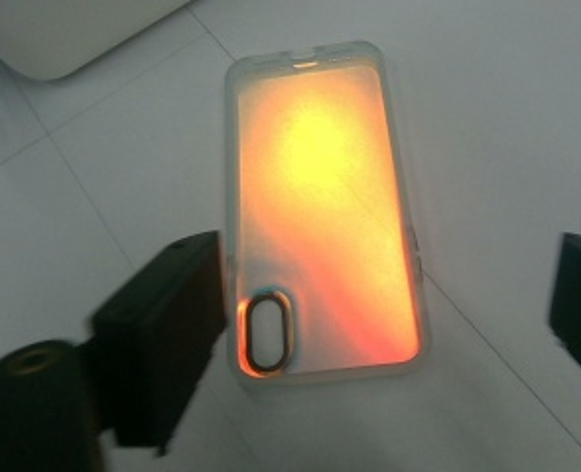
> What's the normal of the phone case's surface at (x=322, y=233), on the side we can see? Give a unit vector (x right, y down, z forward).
x=-0.18, y=-0.32, z=-0.93
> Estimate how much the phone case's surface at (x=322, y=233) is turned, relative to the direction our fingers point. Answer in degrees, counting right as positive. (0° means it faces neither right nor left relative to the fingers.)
-5
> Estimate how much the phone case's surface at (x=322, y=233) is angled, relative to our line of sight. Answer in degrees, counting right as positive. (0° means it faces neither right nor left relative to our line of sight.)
-7
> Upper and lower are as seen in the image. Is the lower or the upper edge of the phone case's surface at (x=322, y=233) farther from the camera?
The upper edge.
